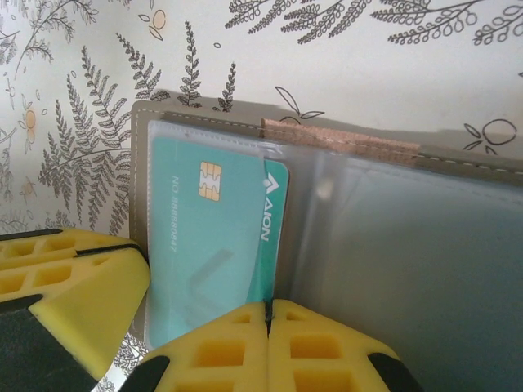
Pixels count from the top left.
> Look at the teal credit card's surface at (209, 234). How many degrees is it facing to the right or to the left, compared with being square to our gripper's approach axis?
34° left.
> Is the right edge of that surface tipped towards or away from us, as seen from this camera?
Towards.
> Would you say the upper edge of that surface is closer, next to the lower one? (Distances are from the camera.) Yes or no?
Yes.
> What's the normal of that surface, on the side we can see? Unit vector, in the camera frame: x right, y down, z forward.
[-0.54, 0.18, -0.82]
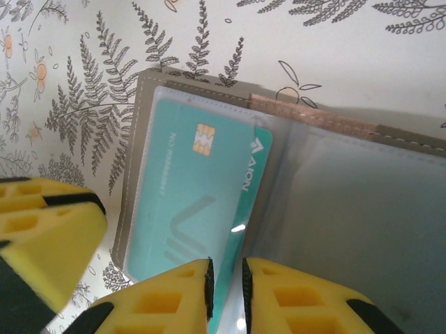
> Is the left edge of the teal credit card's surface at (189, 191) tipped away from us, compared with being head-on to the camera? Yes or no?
Yes.
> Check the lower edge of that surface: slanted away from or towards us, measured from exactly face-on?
Away.
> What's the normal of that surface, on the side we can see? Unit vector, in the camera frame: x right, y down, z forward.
[-0.54, 0.07, -0.84]
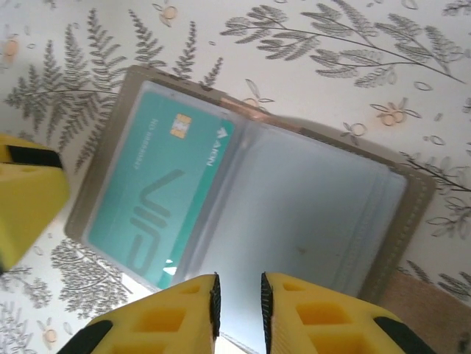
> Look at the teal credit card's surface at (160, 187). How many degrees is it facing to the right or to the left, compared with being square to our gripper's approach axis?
20° left.
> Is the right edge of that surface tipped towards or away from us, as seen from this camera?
Towards.
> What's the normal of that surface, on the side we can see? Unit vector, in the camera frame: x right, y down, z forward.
[-0.31, -0.06, -0.95]
